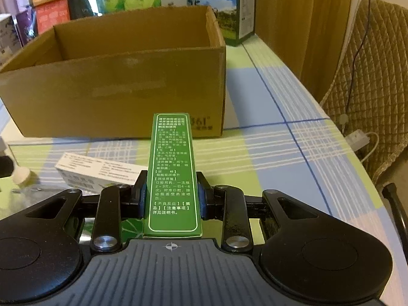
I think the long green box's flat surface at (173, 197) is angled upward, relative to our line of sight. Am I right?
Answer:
Yes
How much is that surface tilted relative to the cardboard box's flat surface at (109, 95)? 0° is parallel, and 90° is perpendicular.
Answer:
83°
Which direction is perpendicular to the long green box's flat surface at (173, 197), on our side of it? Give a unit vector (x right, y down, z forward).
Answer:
(0.04, -0.73, -0.68)
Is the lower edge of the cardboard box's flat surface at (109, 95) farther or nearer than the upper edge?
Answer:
Farther
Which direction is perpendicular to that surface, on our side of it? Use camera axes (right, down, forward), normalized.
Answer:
(0.04, 0.77, -0.64)
